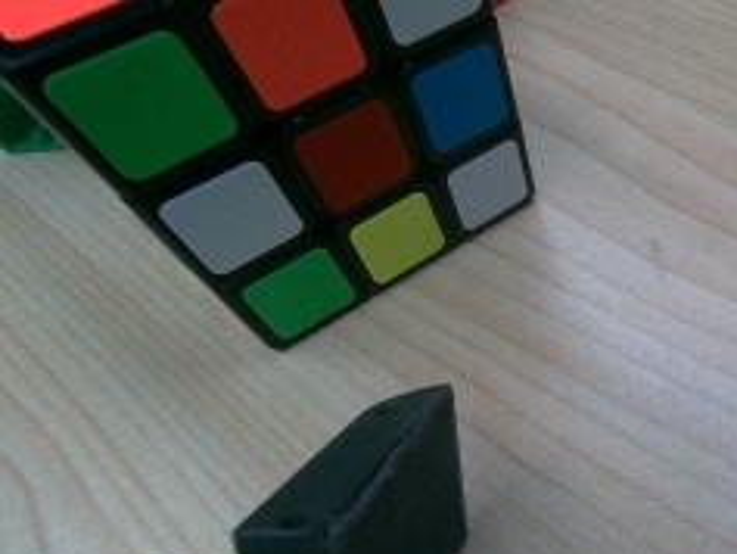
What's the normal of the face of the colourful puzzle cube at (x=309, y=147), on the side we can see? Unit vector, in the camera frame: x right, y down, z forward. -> x=0.40, y=0.50, z=-0.77
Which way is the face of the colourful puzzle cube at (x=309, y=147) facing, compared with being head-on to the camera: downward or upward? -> downward
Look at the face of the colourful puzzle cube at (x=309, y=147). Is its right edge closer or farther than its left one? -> farther
